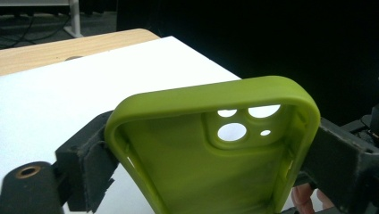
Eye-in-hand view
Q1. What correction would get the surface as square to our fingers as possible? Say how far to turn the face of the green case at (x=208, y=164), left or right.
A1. Turn it 3 deg left

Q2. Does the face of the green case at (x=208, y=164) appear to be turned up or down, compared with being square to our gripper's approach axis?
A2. Down

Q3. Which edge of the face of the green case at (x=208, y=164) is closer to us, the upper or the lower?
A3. The upper edge

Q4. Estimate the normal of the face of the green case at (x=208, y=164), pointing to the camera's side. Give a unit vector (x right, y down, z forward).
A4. (0.04, 0.52, -0.85)

